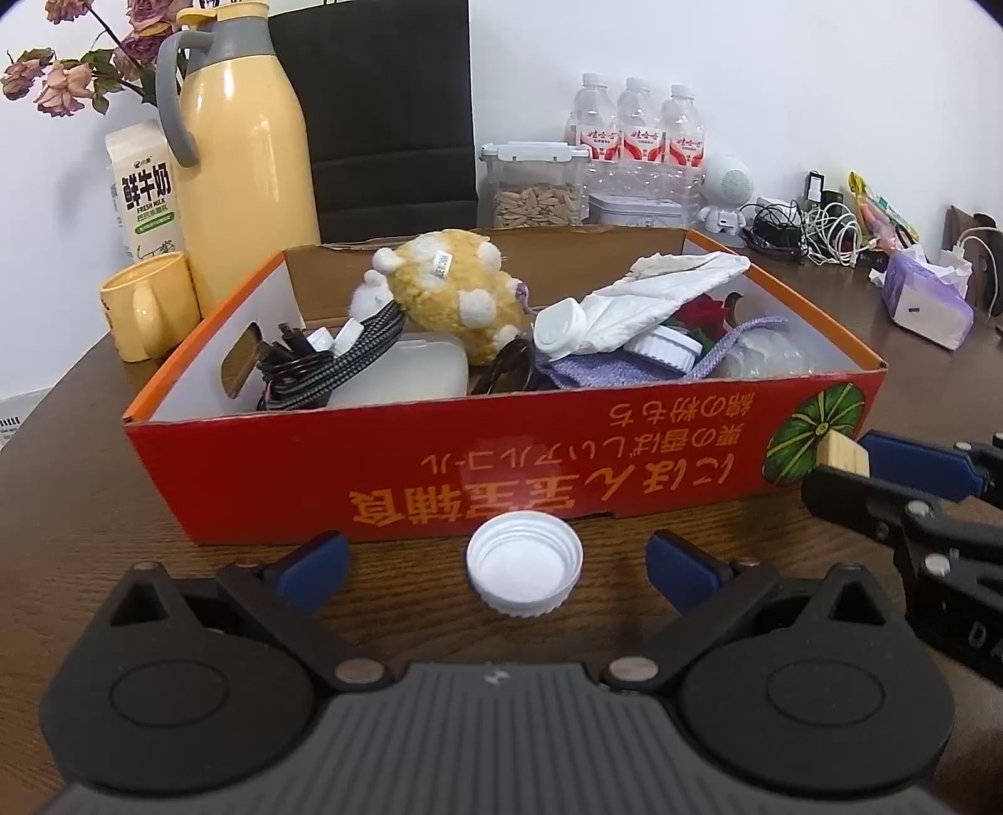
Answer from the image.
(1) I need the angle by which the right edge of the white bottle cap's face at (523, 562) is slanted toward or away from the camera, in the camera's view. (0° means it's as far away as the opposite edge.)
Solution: 3 deg away from the camera
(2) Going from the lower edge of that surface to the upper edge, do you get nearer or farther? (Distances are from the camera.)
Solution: Farther
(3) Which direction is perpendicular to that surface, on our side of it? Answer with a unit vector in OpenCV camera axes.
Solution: [0.01, -0.76, -0.65]
